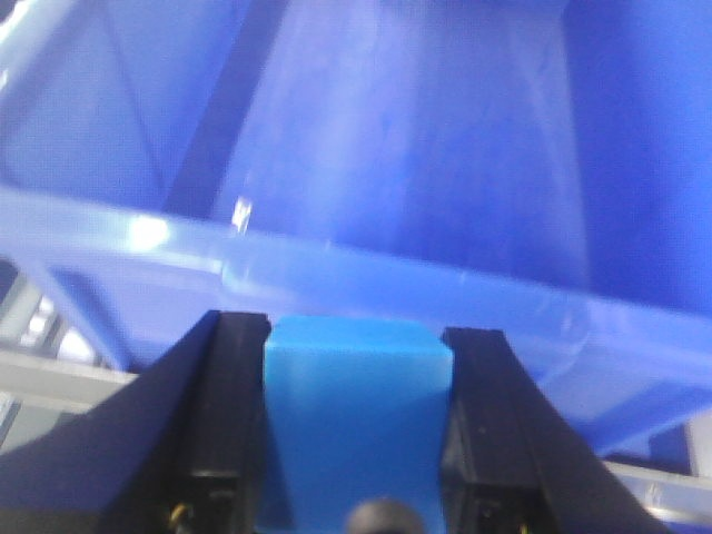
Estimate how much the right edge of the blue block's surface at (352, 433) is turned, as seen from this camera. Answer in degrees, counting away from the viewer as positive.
3

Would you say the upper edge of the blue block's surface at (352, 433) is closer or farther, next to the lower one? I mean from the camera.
Closer.

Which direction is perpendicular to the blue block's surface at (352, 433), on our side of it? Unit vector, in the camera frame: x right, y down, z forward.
x=0.06, y=0.27, z=-0.96

